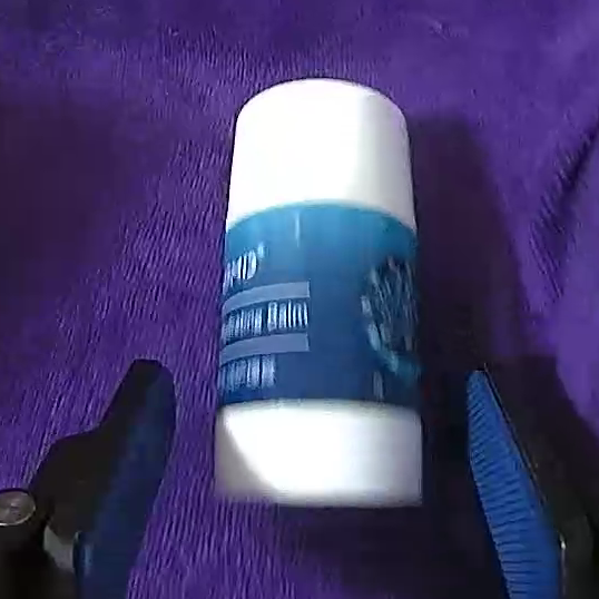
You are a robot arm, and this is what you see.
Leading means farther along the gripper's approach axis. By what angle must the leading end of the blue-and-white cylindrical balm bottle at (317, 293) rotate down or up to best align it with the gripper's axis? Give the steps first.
Ends: upper (319, 80); lower (316, 505)
Axis, lower to upper (right, down, forward): (0.02, -0.95, 0.32)
Fingers: (0.03, -0.39, 0.92)
Result: Turn it 49 degrees down

